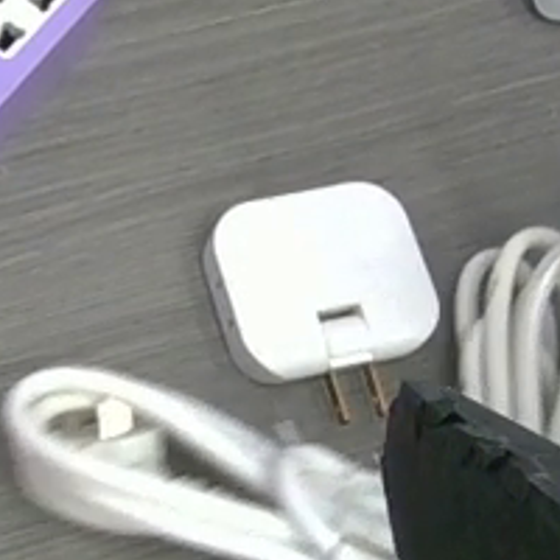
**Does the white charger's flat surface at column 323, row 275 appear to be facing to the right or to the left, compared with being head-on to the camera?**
right

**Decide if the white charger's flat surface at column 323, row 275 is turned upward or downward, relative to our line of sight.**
up

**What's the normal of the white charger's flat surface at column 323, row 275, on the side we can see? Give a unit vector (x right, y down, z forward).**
[0.26, -0.34, -0.90]

